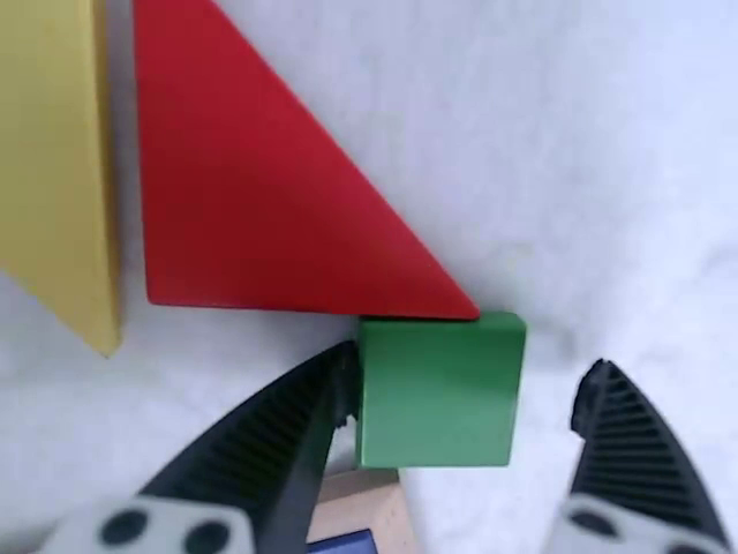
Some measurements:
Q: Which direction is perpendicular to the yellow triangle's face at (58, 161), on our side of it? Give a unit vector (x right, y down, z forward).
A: [0.10, 0.26, -0.96]
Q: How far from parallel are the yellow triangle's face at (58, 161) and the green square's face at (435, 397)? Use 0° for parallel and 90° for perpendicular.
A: 3°.
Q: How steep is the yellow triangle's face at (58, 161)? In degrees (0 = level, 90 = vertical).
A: 3°.
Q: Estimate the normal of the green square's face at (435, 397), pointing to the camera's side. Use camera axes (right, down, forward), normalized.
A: [0.05, 0.27, -0.96]
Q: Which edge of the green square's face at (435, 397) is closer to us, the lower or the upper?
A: The upper edge.
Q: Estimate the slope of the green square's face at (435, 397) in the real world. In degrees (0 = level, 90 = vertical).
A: 3°.
